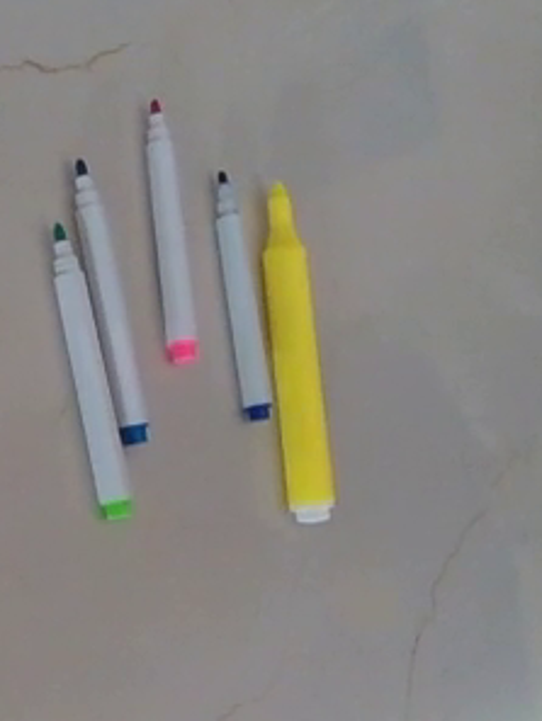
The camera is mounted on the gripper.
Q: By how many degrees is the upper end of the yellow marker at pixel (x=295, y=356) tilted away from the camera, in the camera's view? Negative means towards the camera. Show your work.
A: Ends: upper (x=274, y=183); lower (x=315, y=522)
Axis, lower to upper (right, down, forward): [-0.13, -0.97, 0.20]
Result: 12
